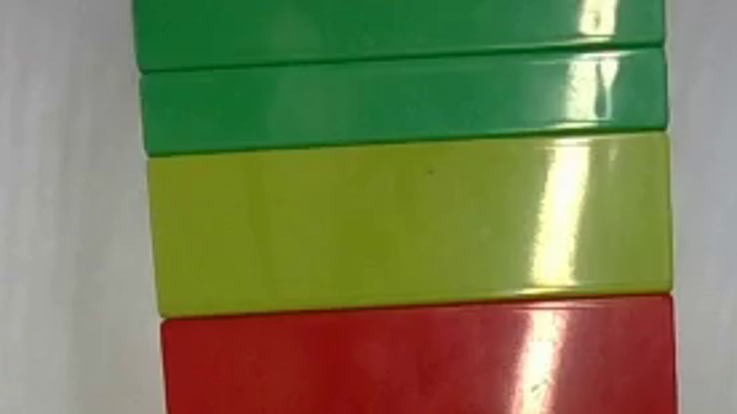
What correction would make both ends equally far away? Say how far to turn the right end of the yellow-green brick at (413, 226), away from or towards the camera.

turn it 3° away from the camera

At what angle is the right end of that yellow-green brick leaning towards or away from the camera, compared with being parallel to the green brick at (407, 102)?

0°

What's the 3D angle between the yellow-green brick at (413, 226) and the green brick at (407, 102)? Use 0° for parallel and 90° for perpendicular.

0°

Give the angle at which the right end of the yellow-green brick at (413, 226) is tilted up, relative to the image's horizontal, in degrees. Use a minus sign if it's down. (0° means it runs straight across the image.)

3

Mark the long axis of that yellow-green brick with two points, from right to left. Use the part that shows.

(671, 211) and (149, 242)

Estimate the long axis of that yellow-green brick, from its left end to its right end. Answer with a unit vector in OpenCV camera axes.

(0.99, -0.08, -0.09)

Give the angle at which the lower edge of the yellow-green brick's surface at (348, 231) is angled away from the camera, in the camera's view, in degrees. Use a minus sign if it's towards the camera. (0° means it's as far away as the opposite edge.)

-13

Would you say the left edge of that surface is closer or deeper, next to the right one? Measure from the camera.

deeper

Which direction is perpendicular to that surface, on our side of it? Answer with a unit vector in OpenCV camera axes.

(-0.13, -0.23, -0.96)

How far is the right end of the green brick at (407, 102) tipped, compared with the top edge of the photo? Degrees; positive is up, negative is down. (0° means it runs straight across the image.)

3

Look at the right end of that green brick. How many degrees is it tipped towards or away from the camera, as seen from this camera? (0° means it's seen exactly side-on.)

3° towards

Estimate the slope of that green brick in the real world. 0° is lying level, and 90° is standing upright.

7°

